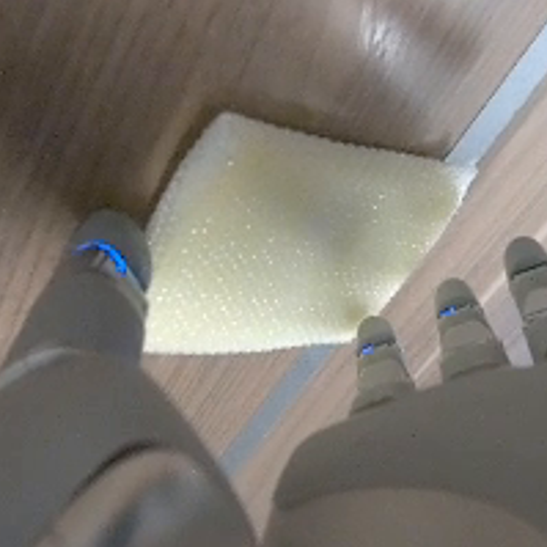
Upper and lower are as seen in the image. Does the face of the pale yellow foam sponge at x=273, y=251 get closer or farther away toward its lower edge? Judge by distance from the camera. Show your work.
Normal (right, down, forward): x=0.45, y=0.62, z=-0.64
Result: farther away
